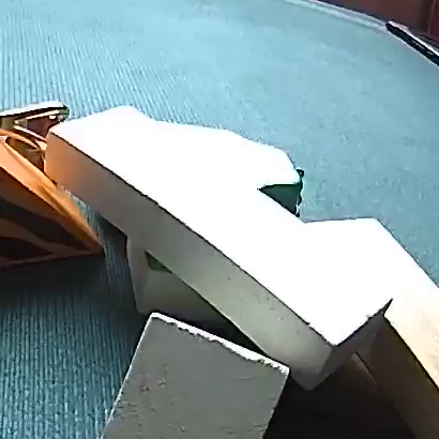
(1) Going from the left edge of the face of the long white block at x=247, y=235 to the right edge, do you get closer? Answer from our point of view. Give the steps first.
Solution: Normal (right, down, forward): x=0.27, y=-0.80, z=-0.54
Result: no
